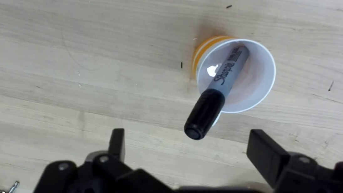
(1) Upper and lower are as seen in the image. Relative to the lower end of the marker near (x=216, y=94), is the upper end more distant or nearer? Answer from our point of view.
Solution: more distant
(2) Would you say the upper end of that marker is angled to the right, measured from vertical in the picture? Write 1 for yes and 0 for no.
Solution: 1
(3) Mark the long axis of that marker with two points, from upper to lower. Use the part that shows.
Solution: (x=243, y=45) and (x=191, y=138)
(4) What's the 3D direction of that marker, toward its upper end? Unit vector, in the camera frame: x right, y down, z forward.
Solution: (0.45, -0.63, 0.64)
